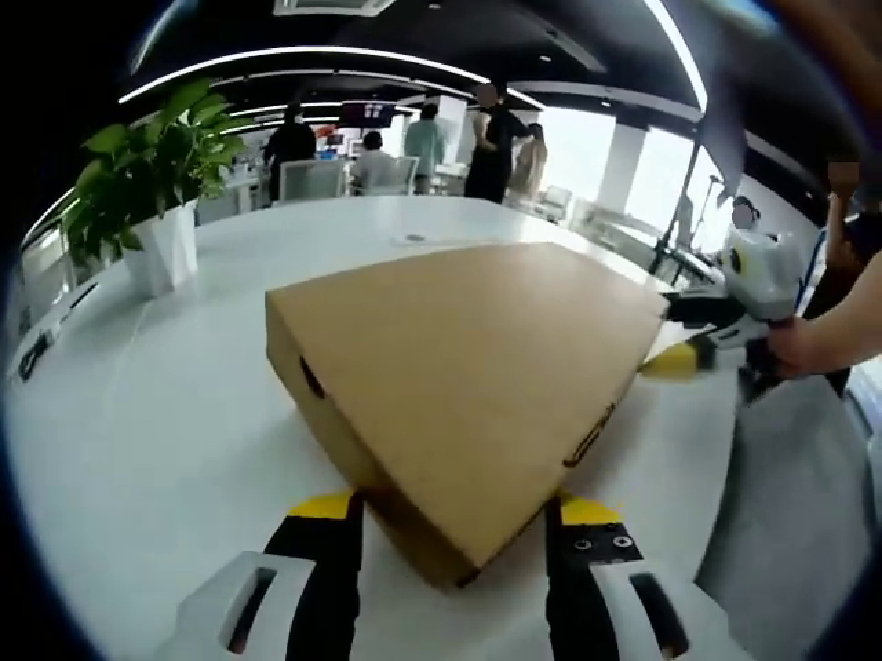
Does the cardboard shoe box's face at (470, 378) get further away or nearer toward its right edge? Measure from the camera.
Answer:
Further away.
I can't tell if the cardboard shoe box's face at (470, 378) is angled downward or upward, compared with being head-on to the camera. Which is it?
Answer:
Upward.
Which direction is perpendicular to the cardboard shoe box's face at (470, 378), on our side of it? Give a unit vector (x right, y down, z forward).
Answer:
x=0.16, y=-0.79, z=-0.59
